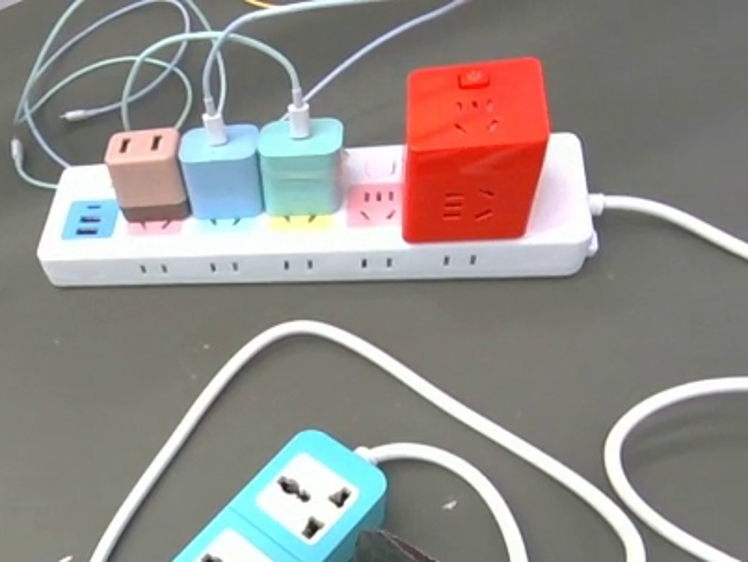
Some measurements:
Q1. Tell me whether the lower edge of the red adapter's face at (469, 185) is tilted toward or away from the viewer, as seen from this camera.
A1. away

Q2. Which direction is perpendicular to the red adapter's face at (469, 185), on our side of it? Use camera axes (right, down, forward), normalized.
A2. x=0.01, y=0.74, z=-0.68

